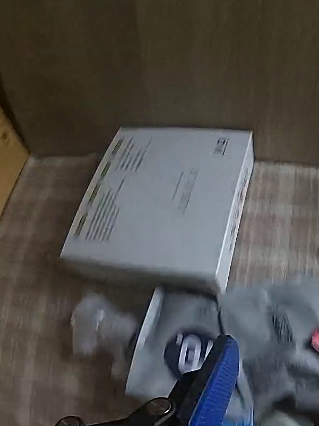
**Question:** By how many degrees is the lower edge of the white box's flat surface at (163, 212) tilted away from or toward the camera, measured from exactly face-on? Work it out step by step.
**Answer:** Normal (right, down, forward): x=-0.30, y=-0.53, z=-0.79
Result: Toward by 34 degrees

